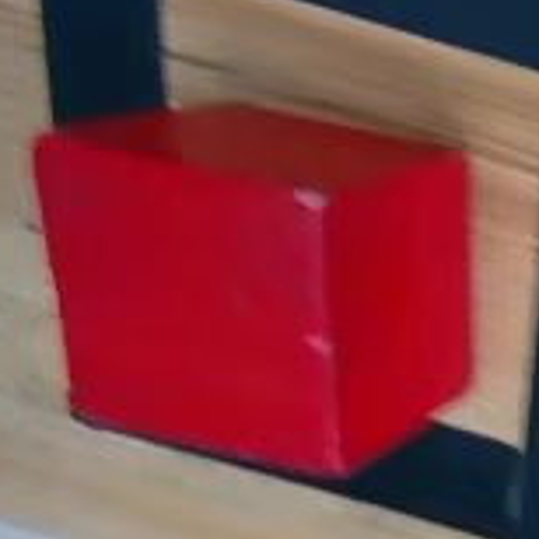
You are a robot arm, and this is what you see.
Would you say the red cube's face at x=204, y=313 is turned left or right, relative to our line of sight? left
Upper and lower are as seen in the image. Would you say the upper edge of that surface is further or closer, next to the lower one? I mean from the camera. closer
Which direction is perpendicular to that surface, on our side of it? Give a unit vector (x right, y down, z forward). (-0.58, 0.26, -0.77)
